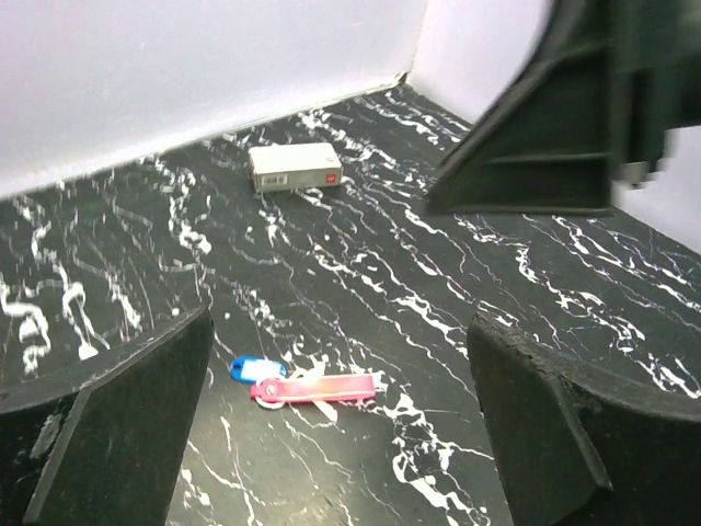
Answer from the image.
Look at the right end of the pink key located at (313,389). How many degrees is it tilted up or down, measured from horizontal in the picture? 4 degrees up
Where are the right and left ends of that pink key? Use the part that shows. (374,385) and (251,393)
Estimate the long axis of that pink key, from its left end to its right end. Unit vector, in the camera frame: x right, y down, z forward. x=1.00, y=-0.06, z=0.03
